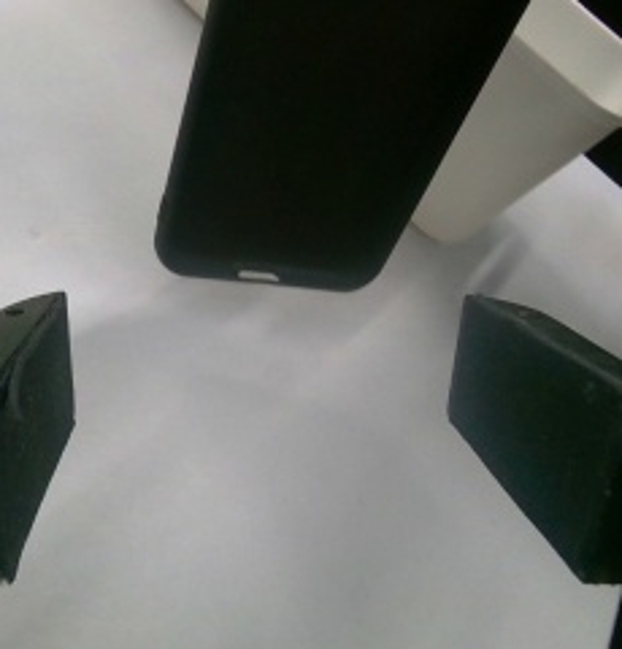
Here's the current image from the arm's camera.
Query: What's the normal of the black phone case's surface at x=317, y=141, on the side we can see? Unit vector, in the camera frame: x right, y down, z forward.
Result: (0.25, 0.65, -0.71)
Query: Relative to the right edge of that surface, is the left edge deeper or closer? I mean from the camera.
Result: Closer.
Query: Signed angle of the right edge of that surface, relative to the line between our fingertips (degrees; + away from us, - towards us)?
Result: 7
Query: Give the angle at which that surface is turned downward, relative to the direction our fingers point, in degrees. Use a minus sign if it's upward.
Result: 24
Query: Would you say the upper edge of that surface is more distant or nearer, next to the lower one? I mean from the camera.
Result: Nearer.
